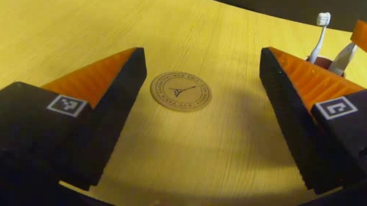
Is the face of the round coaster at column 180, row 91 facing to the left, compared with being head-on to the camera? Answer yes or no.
no
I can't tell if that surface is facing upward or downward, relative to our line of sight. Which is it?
up
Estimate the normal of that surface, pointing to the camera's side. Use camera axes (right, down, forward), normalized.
[0.23, -0.49, -0.84]
